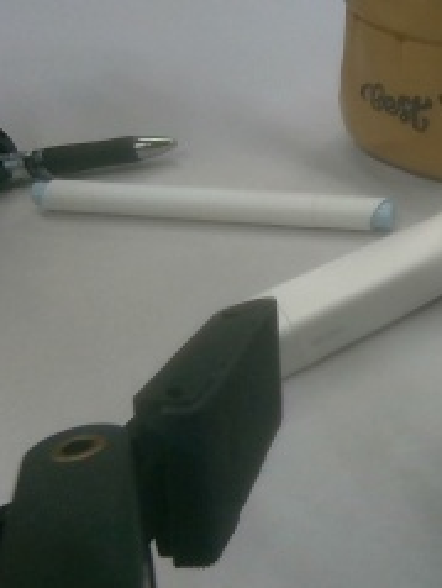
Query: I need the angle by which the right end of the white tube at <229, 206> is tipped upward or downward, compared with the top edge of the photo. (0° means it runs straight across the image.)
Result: Down by 4 degrees.
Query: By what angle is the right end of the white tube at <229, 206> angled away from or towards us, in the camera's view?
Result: Towards by 28 degrees.
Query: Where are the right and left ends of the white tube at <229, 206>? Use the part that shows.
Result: <393, 216> and <33, 194>
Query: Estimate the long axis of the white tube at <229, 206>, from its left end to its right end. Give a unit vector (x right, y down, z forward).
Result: (0.90, 0.08, -0.43)
